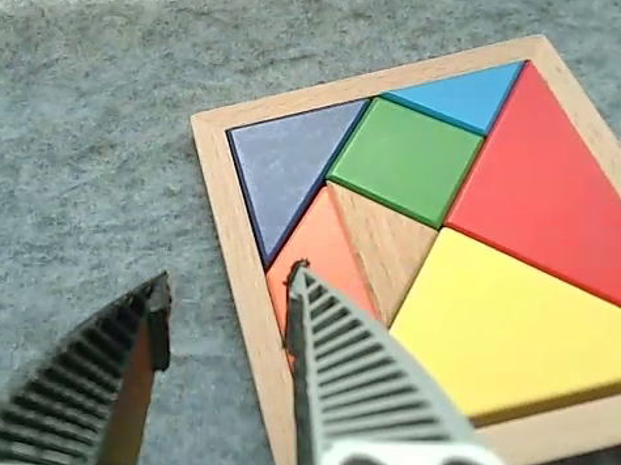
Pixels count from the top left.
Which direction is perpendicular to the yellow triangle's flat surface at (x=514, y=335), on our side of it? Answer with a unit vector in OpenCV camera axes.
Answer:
(0.02, -0.44, -0.90)
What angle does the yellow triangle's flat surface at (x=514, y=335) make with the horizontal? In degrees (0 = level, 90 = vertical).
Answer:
2 deg.
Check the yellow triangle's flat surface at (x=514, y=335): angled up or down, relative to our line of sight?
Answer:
Up.
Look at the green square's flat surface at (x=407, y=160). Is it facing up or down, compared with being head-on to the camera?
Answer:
Up.
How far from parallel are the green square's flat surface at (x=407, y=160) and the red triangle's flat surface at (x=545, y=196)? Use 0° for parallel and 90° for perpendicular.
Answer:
1 deg.
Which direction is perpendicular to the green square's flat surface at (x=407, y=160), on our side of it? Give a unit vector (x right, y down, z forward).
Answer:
(0.04, -0.45, -0.89)
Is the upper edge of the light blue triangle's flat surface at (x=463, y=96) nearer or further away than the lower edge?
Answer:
Further away.
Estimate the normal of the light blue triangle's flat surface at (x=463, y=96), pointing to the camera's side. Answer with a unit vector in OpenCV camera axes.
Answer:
(0.05, -0.46, -0.89)
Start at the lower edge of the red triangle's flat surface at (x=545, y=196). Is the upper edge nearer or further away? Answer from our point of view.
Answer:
Further away.
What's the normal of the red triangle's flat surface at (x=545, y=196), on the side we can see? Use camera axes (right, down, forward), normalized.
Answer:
(0.06, -0.46, -0.89)
